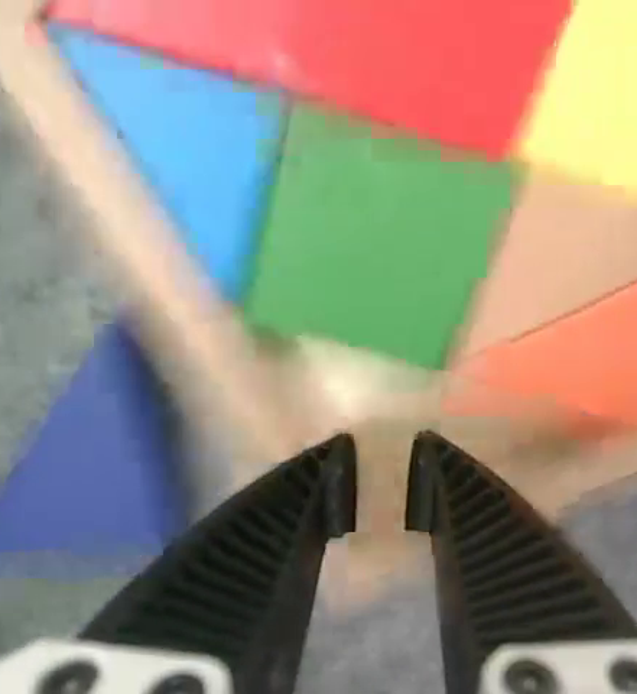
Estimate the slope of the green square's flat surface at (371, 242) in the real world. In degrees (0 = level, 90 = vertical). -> 4°
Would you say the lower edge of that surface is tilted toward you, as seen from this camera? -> Nope
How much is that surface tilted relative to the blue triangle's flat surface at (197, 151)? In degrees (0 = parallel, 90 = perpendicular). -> 2°
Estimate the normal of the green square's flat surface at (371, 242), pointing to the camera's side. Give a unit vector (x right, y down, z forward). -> [-0.12, 0.47, -0.87]
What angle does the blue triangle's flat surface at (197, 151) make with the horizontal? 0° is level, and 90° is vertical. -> 3°
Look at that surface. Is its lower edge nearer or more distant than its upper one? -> More distant
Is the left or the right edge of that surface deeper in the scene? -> Left
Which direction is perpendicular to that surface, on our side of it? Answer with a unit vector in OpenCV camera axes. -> [-0.14, 0.46, -0.88]
